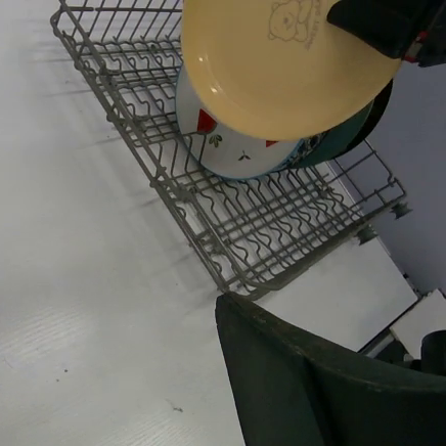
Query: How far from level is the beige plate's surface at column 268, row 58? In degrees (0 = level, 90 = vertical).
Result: 77 deg
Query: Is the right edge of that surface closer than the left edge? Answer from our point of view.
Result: Yes
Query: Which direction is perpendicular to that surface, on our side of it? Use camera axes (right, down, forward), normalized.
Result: x=-0.39, y=0.27, z=-0.88
